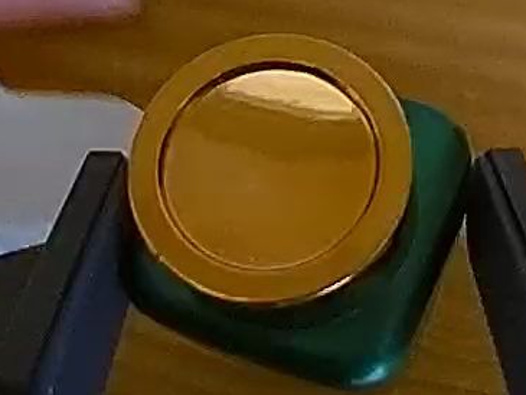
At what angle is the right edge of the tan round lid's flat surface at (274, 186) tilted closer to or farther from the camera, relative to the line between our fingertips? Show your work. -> Normal (right, down, forward): (-0.24, -0.31, -0.92)
Line between the fingertips: (1.00, 0.01, -0.05)
Result: closer to the camera by 11°
